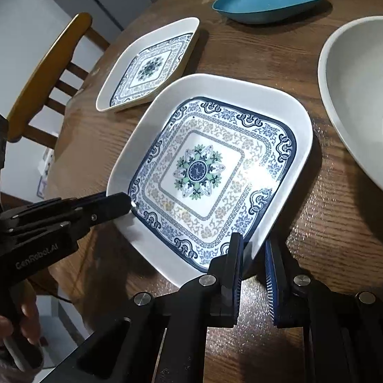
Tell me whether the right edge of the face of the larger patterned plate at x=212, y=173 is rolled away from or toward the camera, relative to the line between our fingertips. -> Toward
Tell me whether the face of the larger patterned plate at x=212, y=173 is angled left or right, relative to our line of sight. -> Left
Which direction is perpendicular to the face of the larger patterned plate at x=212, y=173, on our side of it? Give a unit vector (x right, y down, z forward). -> [-0.52, -0.23, -0.82]
